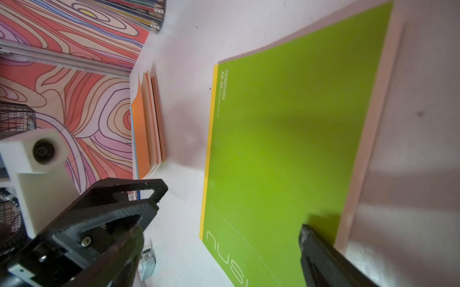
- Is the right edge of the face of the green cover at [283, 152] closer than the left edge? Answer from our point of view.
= yep
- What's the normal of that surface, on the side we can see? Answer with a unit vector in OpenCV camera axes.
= x=-0.75, y=0.04, z=-0.66
